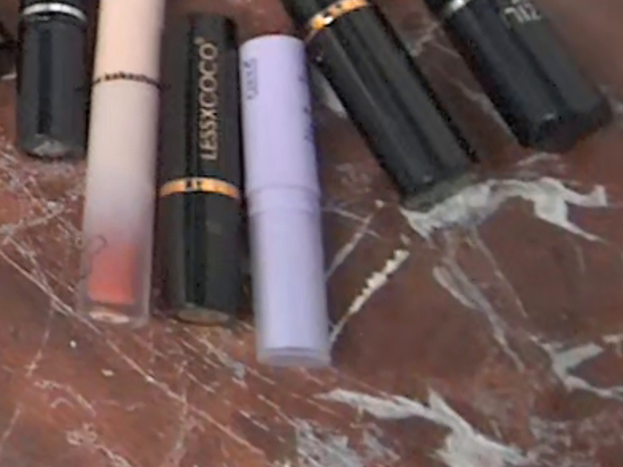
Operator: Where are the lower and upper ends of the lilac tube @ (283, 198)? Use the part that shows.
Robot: (298, 367) and (269, 35)
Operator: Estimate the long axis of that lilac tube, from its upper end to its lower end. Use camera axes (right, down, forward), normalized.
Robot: (0.06, 0.96, -0.29)
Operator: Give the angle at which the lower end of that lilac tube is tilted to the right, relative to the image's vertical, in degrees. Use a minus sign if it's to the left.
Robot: 5
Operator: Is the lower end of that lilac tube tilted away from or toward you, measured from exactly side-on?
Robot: Toward
